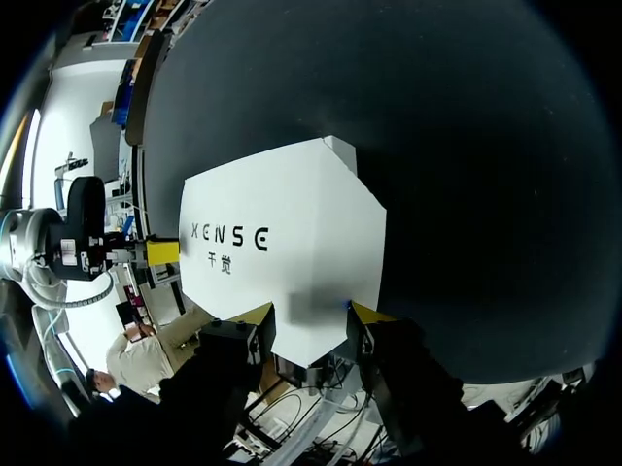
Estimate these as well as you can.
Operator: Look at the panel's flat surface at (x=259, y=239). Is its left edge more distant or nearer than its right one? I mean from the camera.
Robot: More distant
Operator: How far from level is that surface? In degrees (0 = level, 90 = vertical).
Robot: 10 degrees
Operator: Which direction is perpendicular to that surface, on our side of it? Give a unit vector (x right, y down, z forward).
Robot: [-0.54, 0.01, -0.84]
